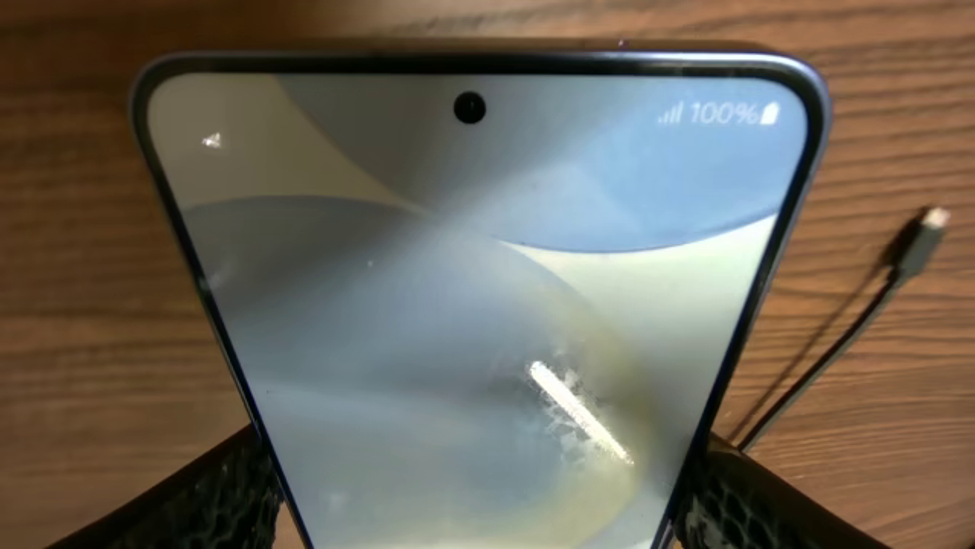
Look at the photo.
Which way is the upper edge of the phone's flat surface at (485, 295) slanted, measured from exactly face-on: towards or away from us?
Towards.

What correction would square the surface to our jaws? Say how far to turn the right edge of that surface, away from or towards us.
Turn it 4 deg away from us.

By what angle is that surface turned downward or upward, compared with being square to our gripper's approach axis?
8 deg down.

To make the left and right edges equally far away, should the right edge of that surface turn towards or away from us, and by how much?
Turn it 5 deg away from us.

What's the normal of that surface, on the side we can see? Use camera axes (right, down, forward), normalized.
[-0.07, 0.56, -0.82]

